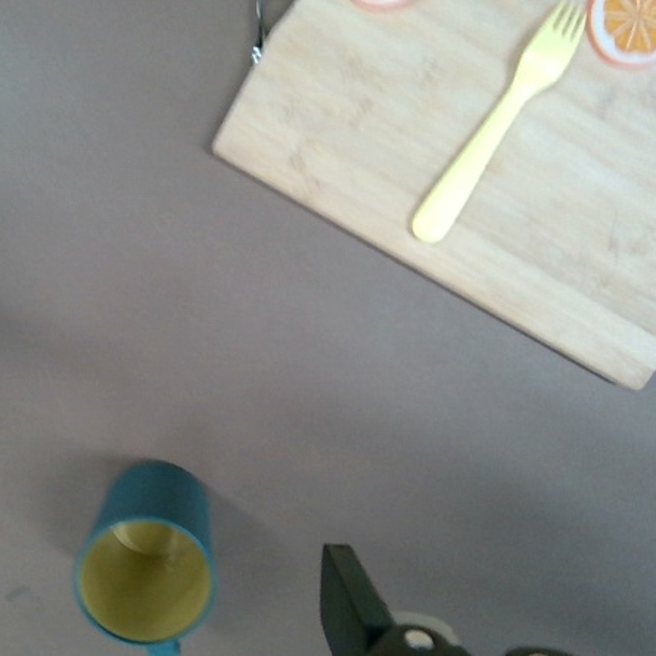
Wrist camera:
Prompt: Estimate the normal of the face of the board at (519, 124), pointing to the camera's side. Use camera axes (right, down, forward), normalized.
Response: [0.22, 0.15, -0.96]

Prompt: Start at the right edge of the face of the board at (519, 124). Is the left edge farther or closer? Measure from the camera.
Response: Closer.

